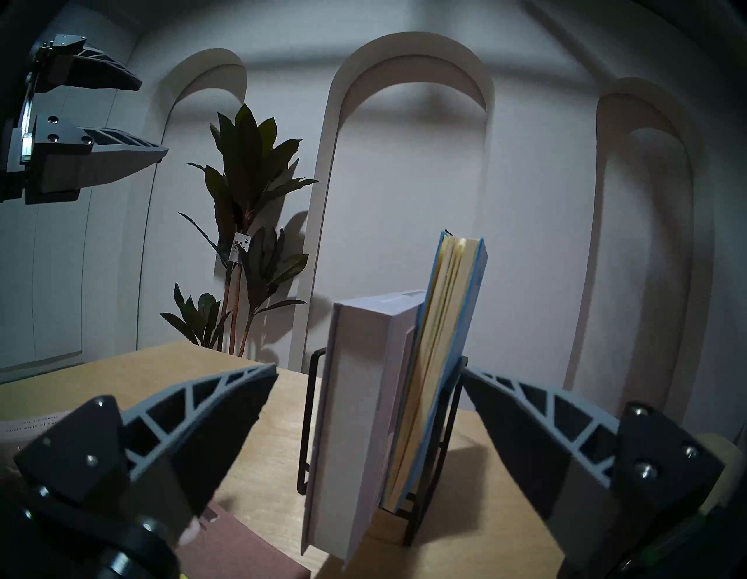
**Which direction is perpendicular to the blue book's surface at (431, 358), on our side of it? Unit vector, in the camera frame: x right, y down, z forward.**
(-0.46, 0.02, -0.89)

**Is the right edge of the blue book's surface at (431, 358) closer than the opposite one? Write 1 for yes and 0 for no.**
1

